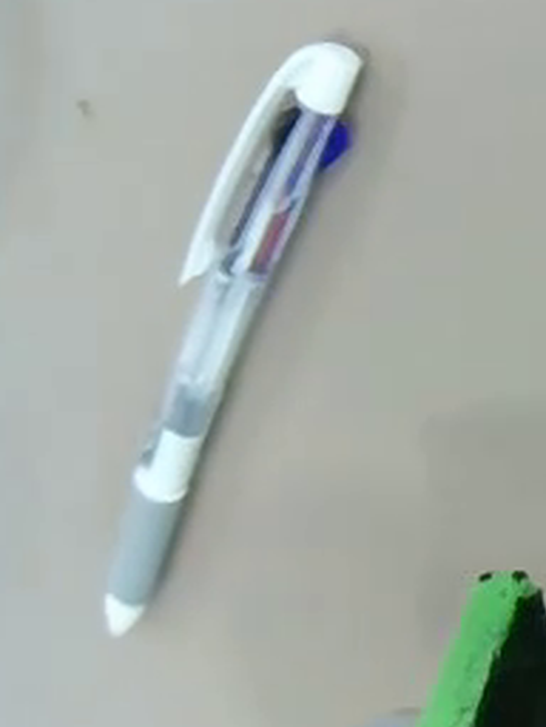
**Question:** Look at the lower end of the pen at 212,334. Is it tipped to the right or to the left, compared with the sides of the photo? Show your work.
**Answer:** Ends: lower 123,638; upper 335,41
Result: Left.

